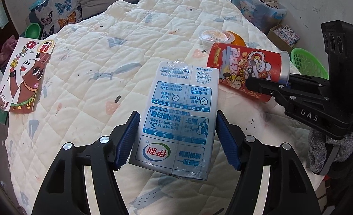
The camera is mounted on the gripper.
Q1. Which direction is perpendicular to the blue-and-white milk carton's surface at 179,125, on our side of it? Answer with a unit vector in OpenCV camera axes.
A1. x=-0.02, y=-0.34, z=-0.94

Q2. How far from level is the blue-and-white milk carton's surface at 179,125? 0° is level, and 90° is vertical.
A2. 4°.

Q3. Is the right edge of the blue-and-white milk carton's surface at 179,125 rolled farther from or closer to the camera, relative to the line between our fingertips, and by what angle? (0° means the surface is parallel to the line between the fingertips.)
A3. 2° closer to the camera.

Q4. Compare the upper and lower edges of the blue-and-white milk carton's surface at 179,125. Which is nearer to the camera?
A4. The lower edge.

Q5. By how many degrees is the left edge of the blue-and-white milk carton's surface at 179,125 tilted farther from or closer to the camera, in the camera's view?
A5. 0°.

